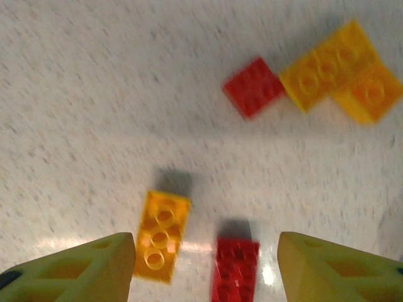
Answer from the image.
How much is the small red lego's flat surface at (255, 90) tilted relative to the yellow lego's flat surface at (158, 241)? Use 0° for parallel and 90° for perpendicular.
2°
